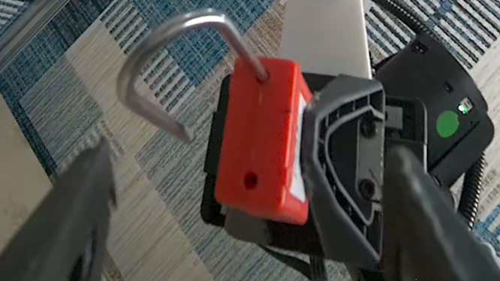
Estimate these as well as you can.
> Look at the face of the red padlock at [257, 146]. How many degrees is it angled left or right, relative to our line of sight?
left by 9°
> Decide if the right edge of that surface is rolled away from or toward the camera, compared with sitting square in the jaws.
toward
